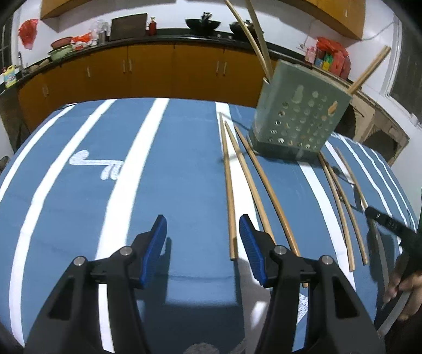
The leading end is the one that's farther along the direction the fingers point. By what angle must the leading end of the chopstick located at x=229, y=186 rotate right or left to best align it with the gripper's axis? Turn it 2 degrees left.
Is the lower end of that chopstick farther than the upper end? No.
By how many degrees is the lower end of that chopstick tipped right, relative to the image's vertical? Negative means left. 5
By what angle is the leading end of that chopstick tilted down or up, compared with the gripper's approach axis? 33 degrees up.
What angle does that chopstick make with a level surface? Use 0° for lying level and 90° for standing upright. 0 degrees.
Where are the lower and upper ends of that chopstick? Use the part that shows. x=234, y=260 and x=220, y=113
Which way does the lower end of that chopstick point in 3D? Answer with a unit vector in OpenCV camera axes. (0.01, 0.74, -0.67)
